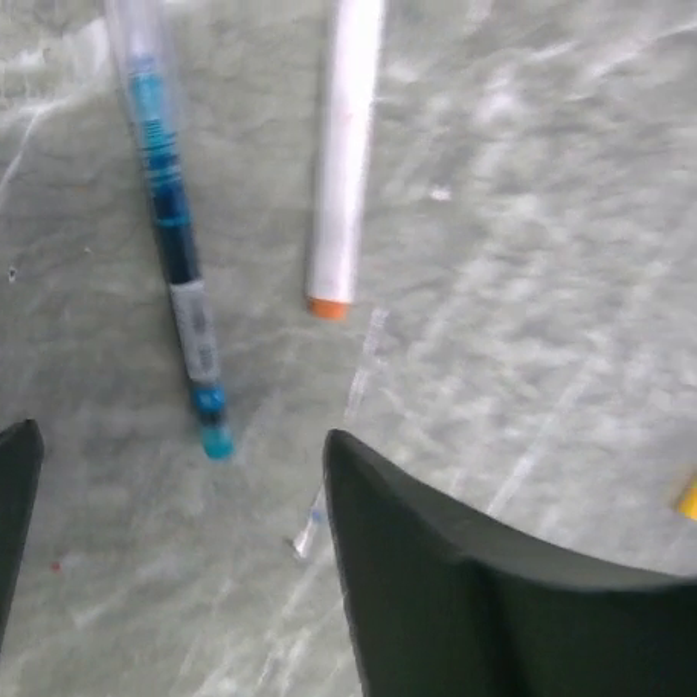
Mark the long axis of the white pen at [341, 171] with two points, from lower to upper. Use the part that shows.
[329, 319] and [355, 0]

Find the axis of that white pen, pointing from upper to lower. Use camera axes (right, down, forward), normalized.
[-0.09, 0.95, 0.31]

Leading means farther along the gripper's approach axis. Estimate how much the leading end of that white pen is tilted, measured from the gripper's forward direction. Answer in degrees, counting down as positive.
-60

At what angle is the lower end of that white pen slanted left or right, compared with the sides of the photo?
left by 5°

